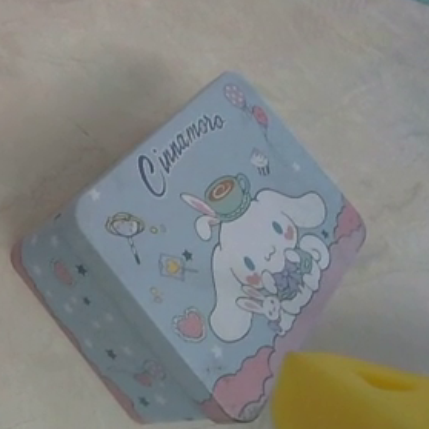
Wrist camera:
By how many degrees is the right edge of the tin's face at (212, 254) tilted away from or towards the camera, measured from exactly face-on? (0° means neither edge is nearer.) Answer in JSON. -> {"direction": "away", "degrees": 44}
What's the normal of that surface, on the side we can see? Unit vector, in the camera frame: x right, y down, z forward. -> x=0.67, y=-0.34, z=-0.66
